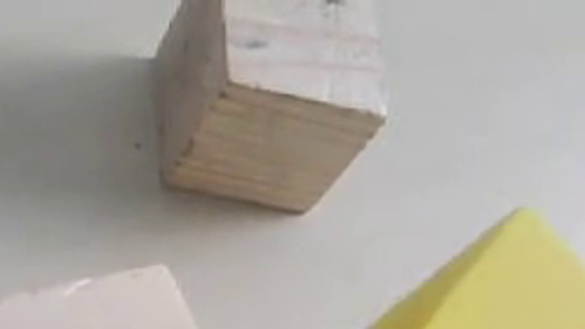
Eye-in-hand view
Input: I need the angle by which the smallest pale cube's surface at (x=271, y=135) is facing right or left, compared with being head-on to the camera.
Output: 9° right.
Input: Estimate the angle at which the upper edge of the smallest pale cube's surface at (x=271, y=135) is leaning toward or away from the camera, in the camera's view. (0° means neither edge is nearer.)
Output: 53° toward.
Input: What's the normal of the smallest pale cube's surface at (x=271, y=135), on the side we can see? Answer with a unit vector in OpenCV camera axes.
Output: [0.11, 0.81, -0.58]
